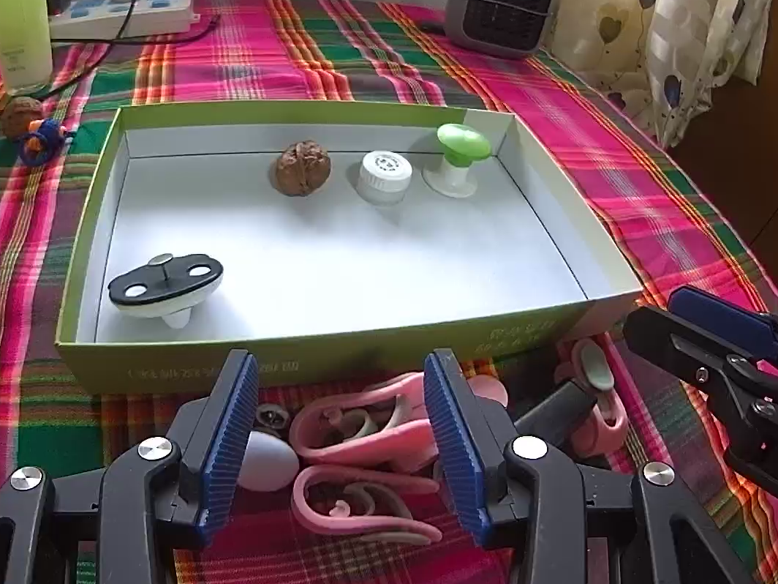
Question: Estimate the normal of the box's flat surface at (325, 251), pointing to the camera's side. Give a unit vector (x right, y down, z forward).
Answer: x=0.23, y=-0.59, z=-0.77

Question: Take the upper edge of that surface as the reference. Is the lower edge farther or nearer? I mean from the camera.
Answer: Nearer.

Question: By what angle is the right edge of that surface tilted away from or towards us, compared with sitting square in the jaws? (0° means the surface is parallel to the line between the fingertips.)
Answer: Away by 8 degrees.

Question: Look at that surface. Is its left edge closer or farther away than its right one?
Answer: Closer.

